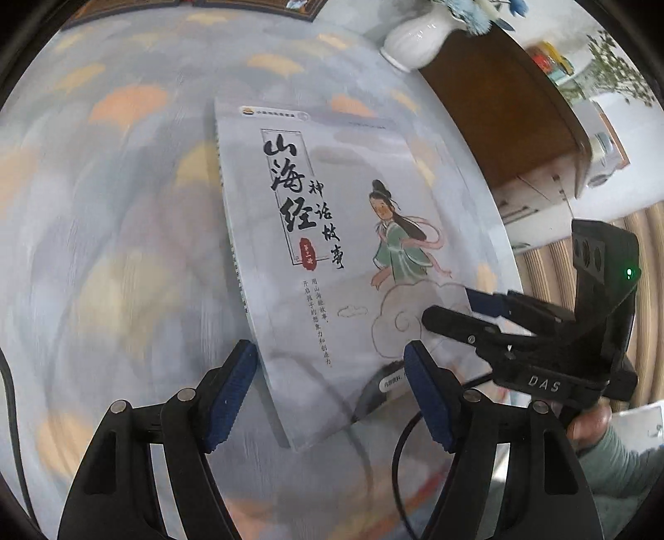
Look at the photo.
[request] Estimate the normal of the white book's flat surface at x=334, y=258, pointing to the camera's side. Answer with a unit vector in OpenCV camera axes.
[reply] (0.48, -0.27, -0.83)
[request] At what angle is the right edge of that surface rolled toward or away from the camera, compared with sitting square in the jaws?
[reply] away from the camera by 27°
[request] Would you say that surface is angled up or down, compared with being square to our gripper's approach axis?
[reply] up
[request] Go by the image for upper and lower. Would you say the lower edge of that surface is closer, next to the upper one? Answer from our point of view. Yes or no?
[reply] yes
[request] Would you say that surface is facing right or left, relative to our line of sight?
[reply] right
